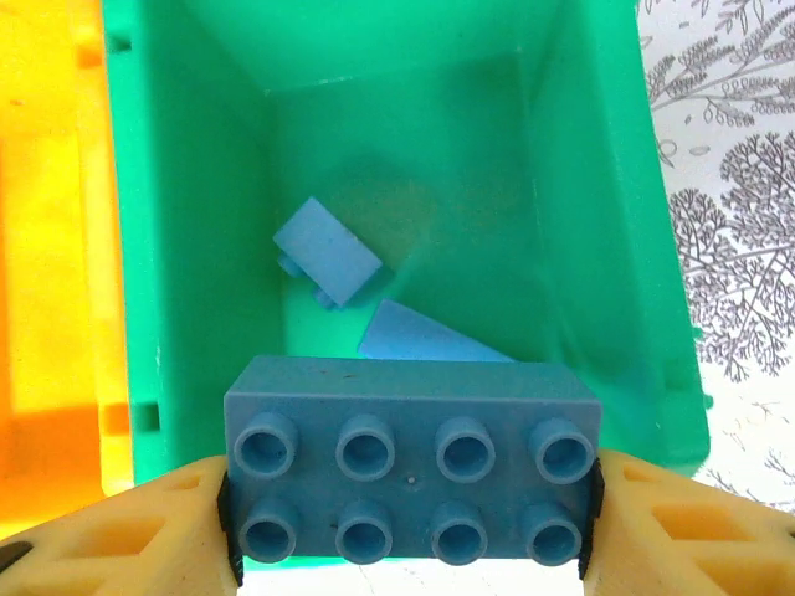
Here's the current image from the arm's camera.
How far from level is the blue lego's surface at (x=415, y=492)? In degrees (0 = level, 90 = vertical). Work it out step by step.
Normal (right, down, forward): (-0.01, 0.20, -0.98)
Up: (-0.13, -0.03, -0.99)
Result: 15°
